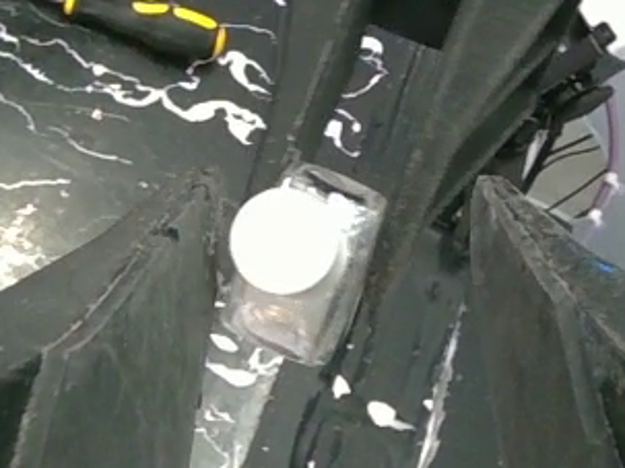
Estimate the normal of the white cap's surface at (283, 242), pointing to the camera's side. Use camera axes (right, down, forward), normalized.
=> x=-0.12, y=-0.04, z=-0.99
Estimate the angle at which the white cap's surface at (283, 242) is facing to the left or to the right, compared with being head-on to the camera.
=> 9° left
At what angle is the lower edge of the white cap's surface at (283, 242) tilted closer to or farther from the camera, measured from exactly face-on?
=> 2° closer
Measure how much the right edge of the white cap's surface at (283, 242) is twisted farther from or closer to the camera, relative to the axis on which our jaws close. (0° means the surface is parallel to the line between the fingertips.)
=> 4° closer
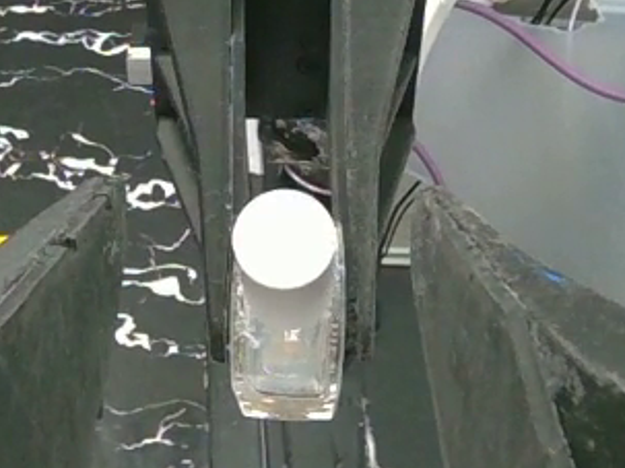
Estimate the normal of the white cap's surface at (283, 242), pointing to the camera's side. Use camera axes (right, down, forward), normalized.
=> x=0.08, y=-0.16, z=-0.98
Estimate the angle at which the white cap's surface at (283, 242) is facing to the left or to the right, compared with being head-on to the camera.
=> 3° right
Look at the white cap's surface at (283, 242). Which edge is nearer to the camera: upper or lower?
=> Lower
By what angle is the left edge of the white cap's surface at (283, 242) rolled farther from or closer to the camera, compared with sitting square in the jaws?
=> 2° closer
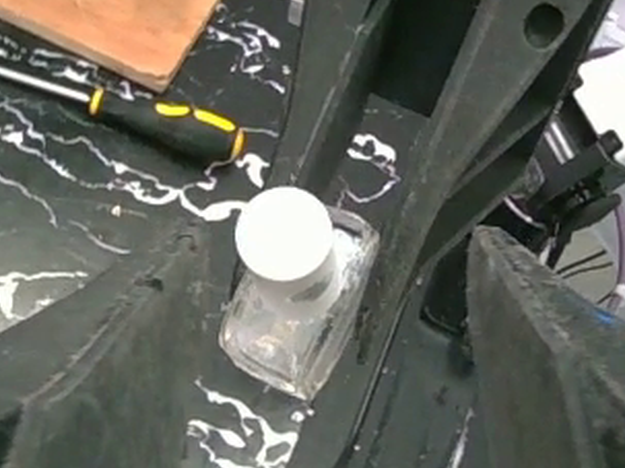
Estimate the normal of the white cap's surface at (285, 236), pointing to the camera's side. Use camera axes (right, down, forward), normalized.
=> x=-0.06, y=-0.29, z=-0.95
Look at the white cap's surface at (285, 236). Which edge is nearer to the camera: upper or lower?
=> Lower
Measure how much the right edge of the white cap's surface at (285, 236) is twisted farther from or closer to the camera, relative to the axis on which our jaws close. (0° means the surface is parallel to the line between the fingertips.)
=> 2° closer
